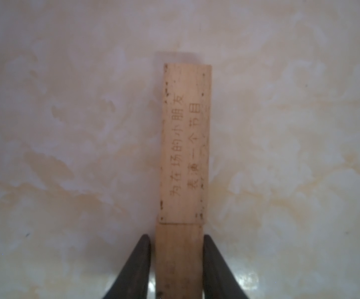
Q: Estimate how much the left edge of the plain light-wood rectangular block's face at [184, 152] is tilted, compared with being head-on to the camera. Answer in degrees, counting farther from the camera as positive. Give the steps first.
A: Normal (right, down, forward): (0.02, 0.01, -1.00)
Result: -3
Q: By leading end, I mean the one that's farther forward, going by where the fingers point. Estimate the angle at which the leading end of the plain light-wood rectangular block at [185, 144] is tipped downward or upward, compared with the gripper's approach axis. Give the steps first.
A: Ends: upper [186, 63]; lower [183, 224]
Axis, lower to upper (right, down, forward): (0.02, -1.00, -0.01)
Fingers: (-0.02, -0.46, 0.89)
Result: up by 63°
